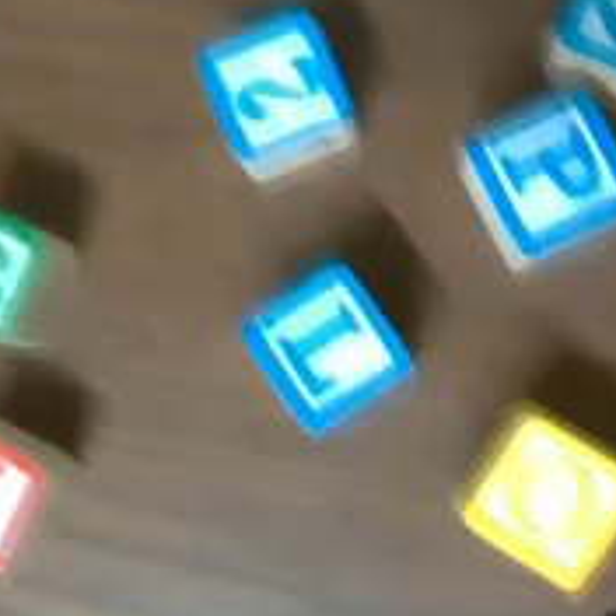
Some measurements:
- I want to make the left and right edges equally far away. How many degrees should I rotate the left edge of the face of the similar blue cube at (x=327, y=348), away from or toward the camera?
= Turn it toward the camera by 4 degrees.
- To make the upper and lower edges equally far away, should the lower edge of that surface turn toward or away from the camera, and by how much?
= Turn it away from the camera by 3 degrees.
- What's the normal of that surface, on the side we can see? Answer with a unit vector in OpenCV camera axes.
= [-0.08, -0.08, -0.99]
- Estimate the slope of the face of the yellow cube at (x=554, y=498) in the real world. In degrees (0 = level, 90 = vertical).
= 1 degree.
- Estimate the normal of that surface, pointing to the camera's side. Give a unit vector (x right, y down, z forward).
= [-0.09, -0.05, -1.00]
